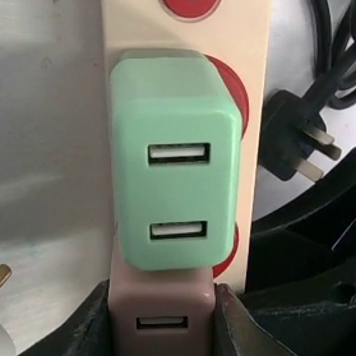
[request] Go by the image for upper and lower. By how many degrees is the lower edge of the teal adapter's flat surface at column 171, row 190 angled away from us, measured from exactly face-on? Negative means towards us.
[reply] 30
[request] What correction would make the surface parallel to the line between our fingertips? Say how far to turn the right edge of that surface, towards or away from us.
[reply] Turn it 5° towards us
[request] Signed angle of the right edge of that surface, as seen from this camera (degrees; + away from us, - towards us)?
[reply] 3
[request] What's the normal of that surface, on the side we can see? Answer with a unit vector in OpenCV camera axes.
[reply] x=0.06, y=0.47, z=-0.88
